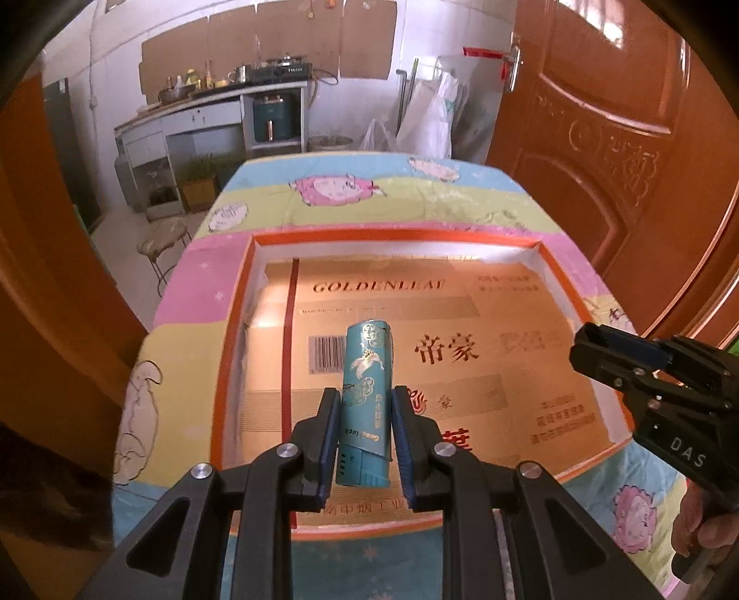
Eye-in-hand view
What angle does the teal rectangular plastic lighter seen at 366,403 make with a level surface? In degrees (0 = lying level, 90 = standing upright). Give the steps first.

Ends: upper 369,320; lower 363,486
Axis, lower to upper (right, down, forward): (0.03, -0.79, 0.62)
Up: (0.08, -0.68, -0.73)
Result: 5°.

